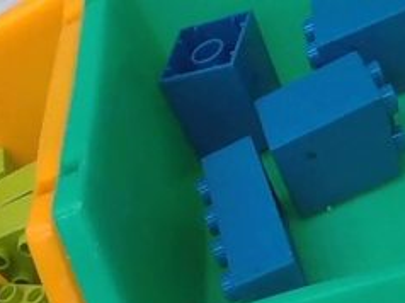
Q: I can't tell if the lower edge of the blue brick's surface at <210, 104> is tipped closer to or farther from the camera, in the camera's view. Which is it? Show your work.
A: Normal (right, down, forward): [-0.19, 0.59, -0.79]
Result: farther from the camera
